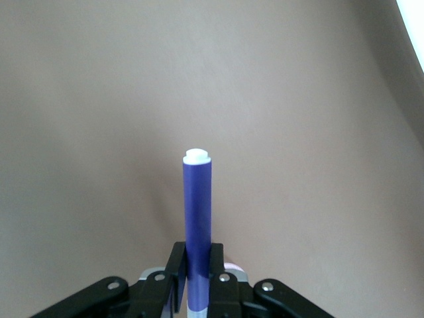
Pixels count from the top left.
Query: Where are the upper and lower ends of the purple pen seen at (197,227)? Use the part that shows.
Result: (195,148) and (199,317)
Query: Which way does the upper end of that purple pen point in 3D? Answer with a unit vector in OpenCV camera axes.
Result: [-0.01, -0.98, -0.21]
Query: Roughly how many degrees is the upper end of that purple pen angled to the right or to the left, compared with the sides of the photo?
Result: 1 degree left
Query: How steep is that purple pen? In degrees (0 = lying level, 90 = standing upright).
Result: 2 degrees
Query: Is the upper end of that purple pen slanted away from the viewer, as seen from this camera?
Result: nope
